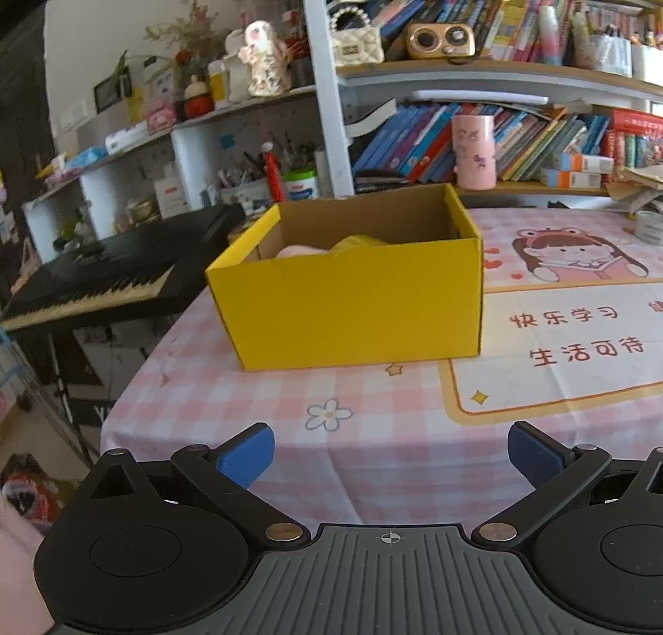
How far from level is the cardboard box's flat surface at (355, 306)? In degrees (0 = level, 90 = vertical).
89°
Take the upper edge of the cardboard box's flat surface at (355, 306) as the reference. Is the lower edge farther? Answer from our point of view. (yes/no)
Yes
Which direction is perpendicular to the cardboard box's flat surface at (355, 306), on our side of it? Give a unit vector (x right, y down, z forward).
(-0.15, 0.55, -0.82)
